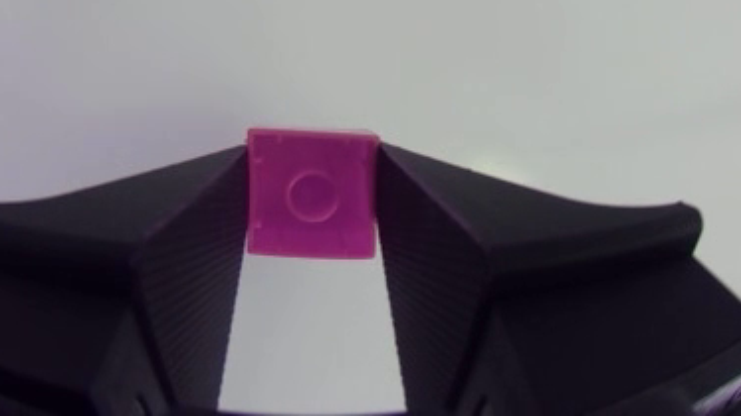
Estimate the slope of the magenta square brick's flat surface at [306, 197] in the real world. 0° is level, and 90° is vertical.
16°
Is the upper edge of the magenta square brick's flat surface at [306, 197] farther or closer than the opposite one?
closer
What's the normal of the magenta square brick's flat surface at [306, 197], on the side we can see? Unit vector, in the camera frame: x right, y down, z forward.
x=0.12, y=0.35, z=-0.93
